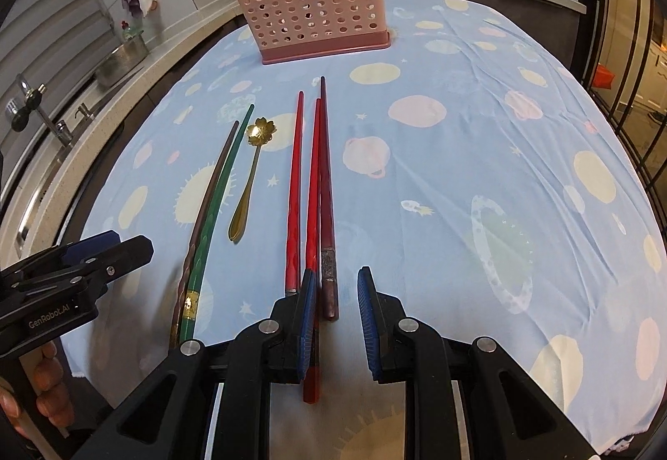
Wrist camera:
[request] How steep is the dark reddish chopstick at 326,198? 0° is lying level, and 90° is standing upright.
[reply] 0 degrees.
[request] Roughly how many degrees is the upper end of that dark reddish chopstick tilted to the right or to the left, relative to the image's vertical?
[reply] Left by 2 degrees.
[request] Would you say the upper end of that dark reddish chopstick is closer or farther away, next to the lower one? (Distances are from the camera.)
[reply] Farther away.
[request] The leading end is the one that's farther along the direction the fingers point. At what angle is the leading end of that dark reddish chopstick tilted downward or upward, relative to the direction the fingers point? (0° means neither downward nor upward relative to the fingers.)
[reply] Up by 42 degrees.
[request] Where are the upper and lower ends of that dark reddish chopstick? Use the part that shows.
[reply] 322,76 and 331,321
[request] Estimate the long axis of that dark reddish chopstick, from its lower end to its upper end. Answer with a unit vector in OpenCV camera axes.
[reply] (-0.05, -0.87, 0.49)
